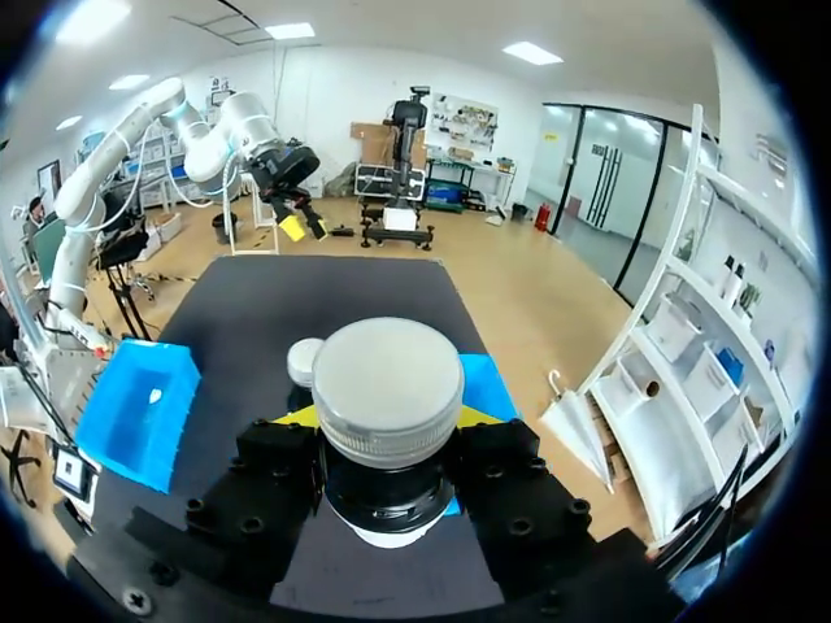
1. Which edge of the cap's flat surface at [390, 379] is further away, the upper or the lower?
The upper edge.
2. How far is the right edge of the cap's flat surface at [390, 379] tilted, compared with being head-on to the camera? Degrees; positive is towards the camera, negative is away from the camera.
-1
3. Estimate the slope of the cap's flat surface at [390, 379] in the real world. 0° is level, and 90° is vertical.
10°.
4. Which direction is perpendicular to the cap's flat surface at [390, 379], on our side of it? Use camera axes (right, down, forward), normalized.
(0.09, -0.70, -0.71)
